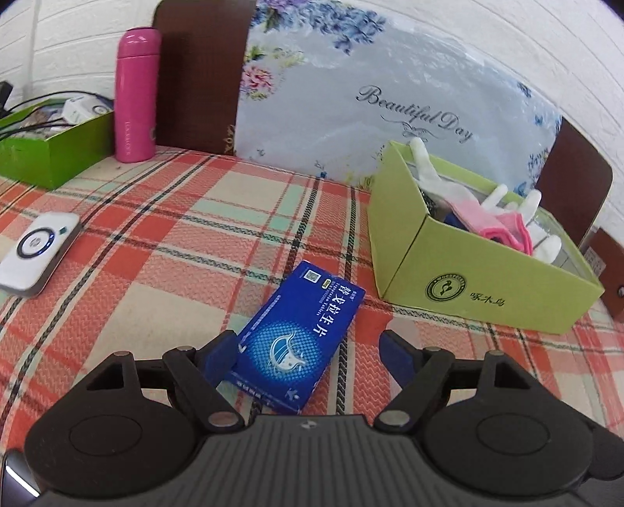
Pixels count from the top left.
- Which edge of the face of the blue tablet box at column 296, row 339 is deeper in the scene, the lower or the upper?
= Upper
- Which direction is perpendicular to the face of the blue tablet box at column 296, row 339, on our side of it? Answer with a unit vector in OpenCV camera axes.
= (0.26, -0.73, -0.63)
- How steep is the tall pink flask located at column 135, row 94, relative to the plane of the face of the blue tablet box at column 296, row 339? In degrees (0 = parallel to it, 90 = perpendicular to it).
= 83 degrees
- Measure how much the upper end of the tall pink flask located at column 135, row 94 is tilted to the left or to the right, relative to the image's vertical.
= 3 degrees right
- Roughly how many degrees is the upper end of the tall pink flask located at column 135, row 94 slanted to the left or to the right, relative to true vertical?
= 0 degrees
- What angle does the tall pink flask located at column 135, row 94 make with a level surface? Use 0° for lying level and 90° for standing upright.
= 85 degrees
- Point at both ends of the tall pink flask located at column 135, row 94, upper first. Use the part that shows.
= column 141, row 27 and column 135, row 162
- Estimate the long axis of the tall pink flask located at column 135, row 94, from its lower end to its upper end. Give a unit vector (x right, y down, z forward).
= (0.19, -0.80, -0.57)
